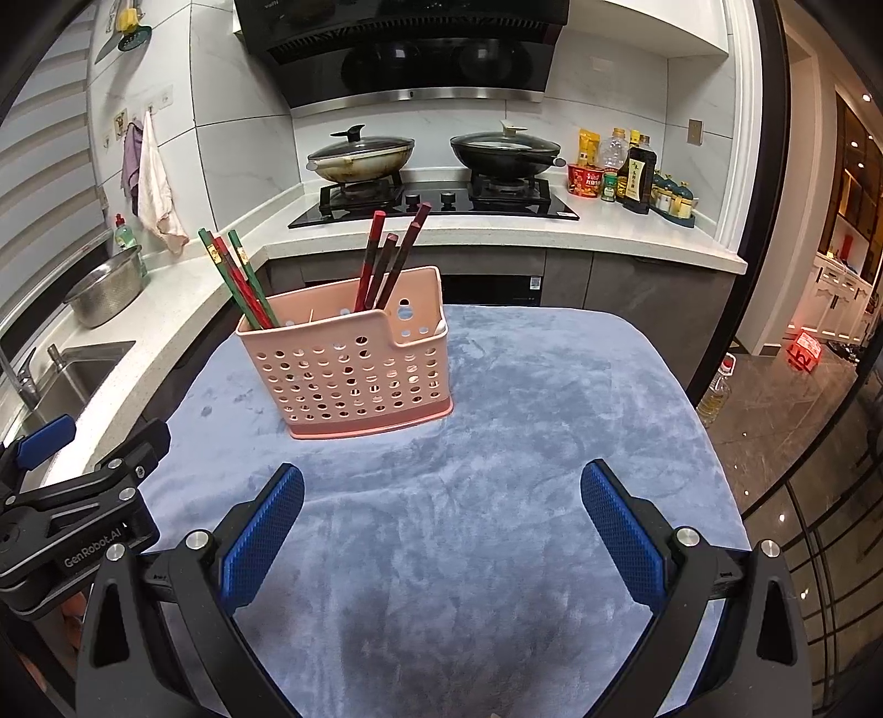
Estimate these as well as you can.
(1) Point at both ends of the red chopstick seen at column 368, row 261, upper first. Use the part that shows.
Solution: column 381, row 210 and column 358, row 312
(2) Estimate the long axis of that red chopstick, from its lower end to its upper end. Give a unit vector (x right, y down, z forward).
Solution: [0.31, -0.66, -0.69]
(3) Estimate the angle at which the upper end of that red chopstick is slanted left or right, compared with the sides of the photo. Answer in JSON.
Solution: {"direction": "right", "degrees": 13}
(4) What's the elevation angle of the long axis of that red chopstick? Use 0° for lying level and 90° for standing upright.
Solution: 68°
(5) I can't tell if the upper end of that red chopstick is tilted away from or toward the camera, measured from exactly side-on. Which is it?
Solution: Toward
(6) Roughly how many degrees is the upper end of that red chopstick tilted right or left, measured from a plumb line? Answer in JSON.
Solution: {"direction": "right", "degrees": 19}
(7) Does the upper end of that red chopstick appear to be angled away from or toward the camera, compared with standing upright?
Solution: Toward
